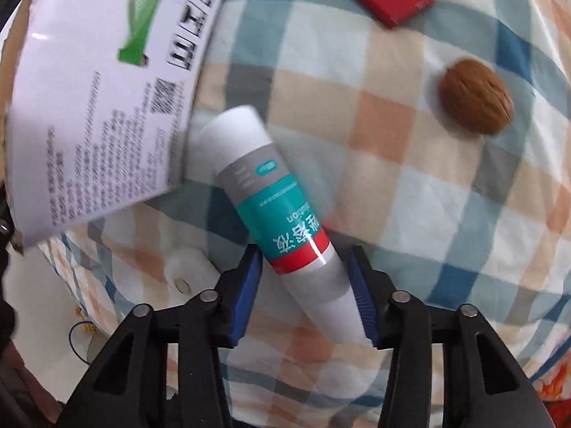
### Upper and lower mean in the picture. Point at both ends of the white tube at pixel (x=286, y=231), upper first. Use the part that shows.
(x=223, y=112) and (x=355, y=345)

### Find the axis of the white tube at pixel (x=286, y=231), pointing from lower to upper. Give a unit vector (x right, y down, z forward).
[-0.48, -0.87, -0.13]

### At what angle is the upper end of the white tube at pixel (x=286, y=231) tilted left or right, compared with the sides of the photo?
30 degrees left

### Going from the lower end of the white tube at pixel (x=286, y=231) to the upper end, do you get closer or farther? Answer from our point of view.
closer

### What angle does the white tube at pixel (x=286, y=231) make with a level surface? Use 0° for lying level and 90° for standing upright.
0 degrees

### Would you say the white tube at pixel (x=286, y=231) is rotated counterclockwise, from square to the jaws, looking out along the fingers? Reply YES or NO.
YES

